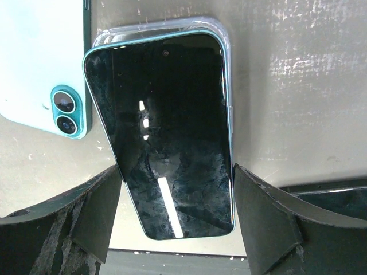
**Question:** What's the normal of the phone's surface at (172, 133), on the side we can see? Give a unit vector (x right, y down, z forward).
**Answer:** x=-0.07, y=0.48, z=-0.87

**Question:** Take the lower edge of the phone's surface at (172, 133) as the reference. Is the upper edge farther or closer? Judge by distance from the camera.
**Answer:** Closer.

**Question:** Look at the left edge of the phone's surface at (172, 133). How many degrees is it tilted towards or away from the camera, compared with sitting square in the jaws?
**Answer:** Away by 5°.

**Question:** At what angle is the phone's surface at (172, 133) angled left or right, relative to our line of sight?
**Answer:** Left by 7°.

